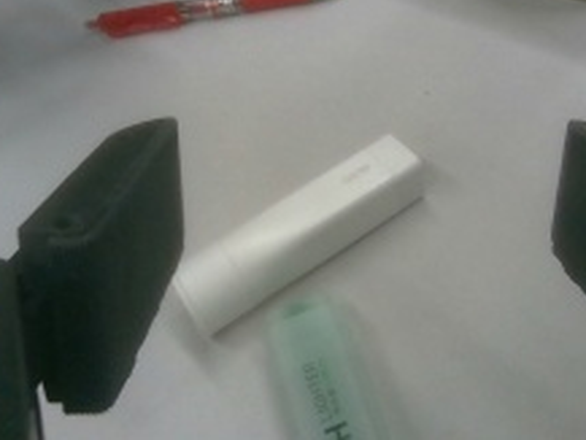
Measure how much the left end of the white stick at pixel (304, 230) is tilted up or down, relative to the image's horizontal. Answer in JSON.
{"direction": "down", "degrees": 33}
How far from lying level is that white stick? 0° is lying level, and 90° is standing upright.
2°
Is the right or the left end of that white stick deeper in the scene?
right
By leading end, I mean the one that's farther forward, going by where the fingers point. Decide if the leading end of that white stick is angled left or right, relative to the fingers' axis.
right
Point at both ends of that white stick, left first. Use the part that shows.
(184, 307) and (418, 156)
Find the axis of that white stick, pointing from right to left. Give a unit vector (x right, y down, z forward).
[-0.83, 0.52, -0.18]
